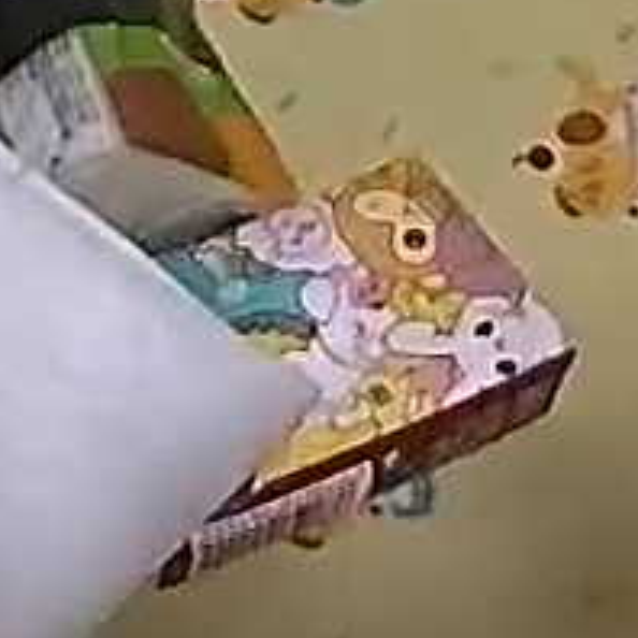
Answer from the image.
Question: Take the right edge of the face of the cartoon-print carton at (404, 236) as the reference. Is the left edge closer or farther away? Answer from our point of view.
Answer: Closer.

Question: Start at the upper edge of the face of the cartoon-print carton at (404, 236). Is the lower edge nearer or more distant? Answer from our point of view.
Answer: Nearer.

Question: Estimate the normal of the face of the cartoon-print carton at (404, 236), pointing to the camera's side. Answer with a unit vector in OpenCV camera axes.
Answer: [0.16, -0.49, -0.86]

